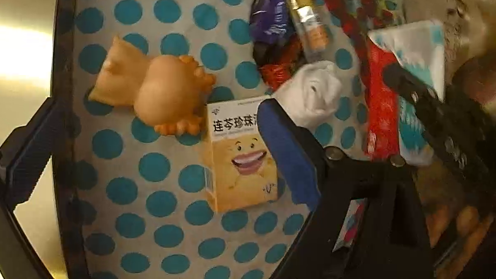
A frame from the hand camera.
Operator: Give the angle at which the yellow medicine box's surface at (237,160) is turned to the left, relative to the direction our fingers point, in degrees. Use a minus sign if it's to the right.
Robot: -2
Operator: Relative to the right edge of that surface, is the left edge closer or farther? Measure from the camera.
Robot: Closer.
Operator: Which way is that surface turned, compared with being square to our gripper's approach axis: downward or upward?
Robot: Up.
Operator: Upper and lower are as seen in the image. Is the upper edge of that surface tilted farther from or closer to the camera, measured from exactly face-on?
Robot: Closer.
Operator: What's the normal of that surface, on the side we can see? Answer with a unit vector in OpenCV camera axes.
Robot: (0.38, 0.09, -0.92)
